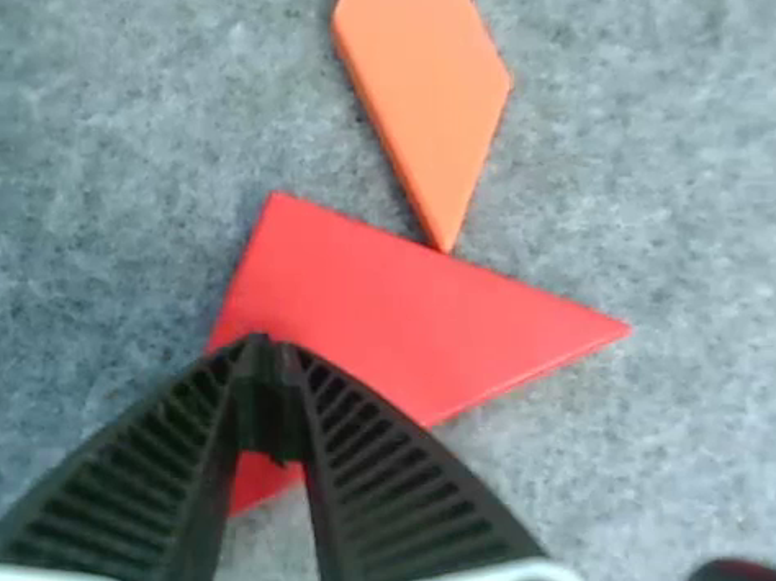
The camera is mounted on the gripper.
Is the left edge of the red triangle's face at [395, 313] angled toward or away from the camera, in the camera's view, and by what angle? Toward the camera by 3 deg
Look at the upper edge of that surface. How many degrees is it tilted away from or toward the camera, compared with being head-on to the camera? Away from the camera by 1 deg
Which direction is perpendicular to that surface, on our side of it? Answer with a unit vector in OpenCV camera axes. [0.03, -0.05, -1.00]
